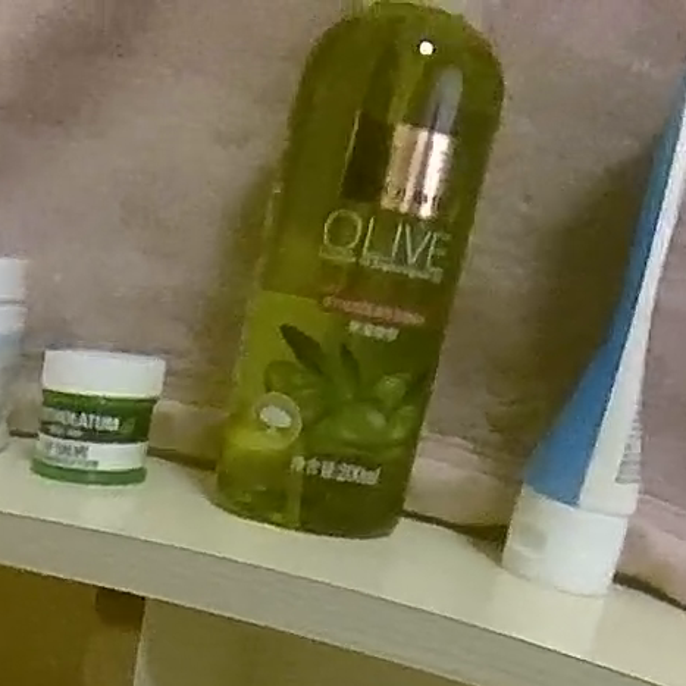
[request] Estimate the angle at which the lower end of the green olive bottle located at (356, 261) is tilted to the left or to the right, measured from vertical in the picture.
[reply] 14 degrees left
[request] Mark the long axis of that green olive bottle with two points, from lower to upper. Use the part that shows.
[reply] (294, 530) and (424, 0)
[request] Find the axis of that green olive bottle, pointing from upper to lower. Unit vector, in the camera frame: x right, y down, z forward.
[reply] x=-0.22, y=0.98, z=-0.03
